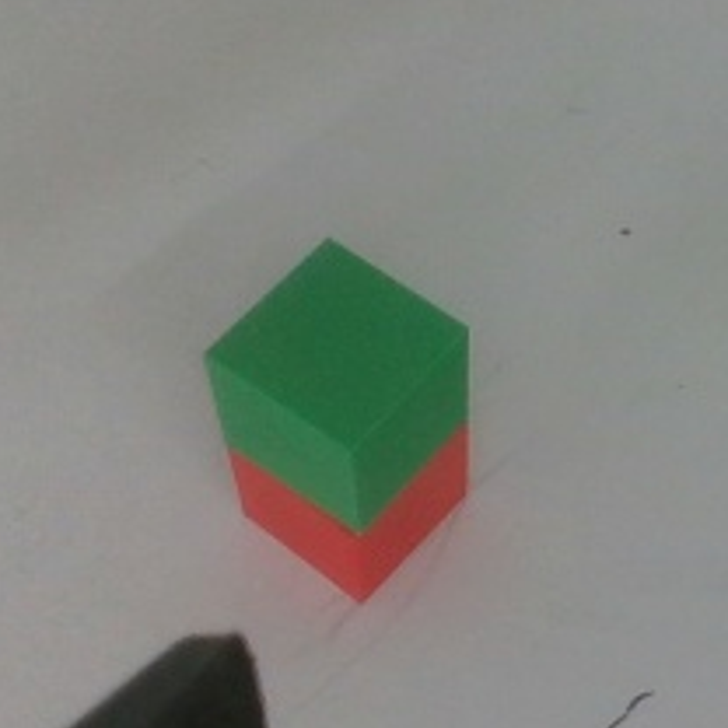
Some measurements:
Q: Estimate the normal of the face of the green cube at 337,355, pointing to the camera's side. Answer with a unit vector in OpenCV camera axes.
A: (-0.03, -0.43, -0.90)
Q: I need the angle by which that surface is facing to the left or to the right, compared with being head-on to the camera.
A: 3 deg to the left
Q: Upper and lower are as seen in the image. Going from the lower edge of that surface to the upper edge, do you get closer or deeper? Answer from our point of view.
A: deeper
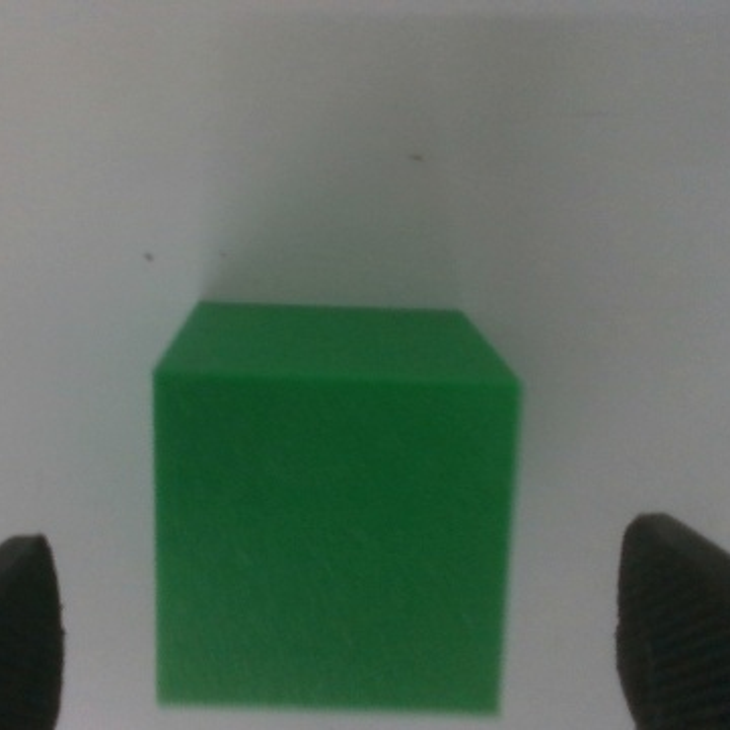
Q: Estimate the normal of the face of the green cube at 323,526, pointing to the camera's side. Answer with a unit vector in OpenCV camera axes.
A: (0.05, 0.26, -0.96)
